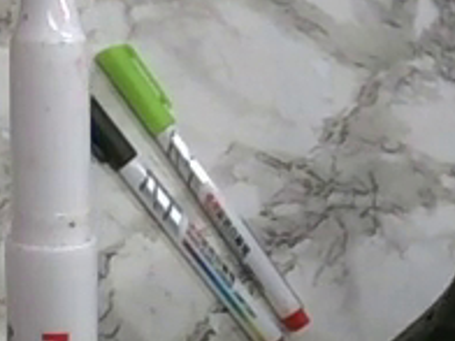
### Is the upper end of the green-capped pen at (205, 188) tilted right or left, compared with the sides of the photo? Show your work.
Ends: upper (107, 46); lower (301, 329)
Result: Left.

